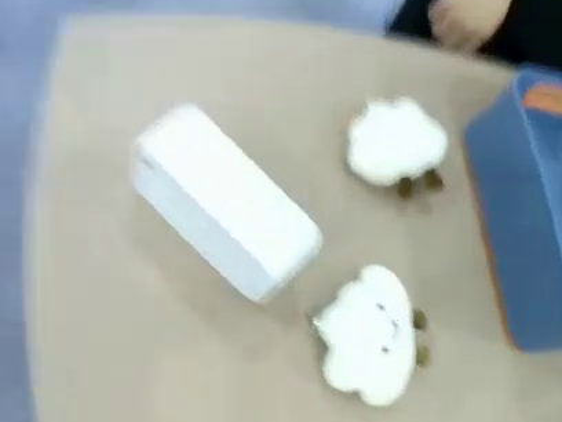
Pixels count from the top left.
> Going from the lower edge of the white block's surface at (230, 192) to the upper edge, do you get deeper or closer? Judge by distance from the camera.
deeper
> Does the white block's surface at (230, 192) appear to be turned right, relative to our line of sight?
yes
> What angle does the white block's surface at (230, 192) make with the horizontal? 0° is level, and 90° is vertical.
2°
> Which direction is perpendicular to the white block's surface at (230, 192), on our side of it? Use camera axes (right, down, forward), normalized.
x=0.29, y=-0.40, z=-0.87
